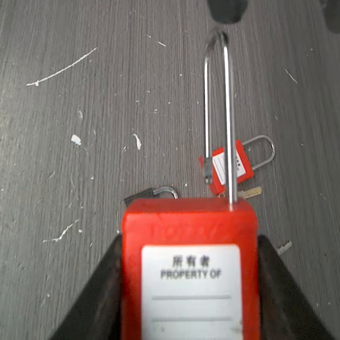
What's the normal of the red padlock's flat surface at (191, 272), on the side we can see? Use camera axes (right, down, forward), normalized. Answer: (-0.05, 0.08, -1.00)
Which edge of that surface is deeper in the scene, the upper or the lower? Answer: the lower edge
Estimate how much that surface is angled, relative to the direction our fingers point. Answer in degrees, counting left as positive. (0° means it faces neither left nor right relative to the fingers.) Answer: -1
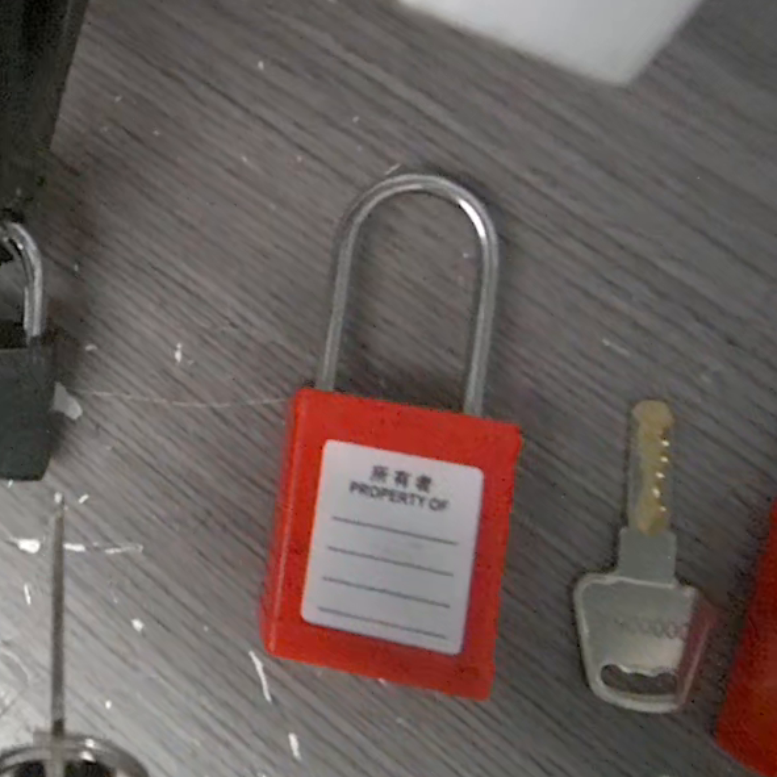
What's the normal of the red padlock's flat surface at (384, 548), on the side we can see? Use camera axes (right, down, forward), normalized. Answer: (0.20, 0.00, -0.98)
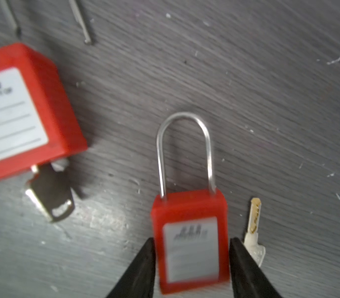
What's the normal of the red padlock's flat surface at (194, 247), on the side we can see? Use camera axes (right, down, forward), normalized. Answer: (-0.02, 0.06, -1.00)
